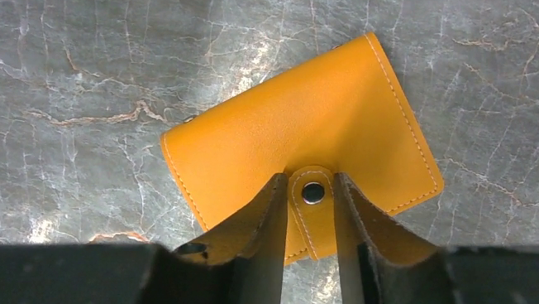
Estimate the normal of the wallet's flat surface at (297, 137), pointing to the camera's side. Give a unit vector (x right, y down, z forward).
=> [-0.17, 0.16, -0.97]
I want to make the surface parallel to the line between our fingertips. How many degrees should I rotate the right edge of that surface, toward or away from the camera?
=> Turn it 3° away from the camera.
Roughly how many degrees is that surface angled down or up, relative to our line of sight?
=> 7° down.
